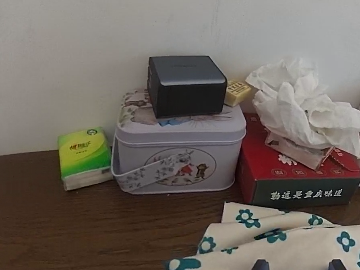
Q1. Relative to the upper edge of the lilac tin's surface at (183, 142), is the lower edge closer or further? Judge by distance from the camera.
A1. Further.

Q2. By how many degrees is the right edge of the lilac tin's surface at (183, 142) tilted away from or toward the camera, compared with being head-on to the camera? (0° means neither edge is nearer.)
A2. Away from the camera by 6 degrees.

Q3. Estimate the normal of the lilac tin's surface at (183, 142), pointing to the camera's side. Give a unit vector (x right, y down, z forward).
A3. (0.08, 0.51, -0.86)

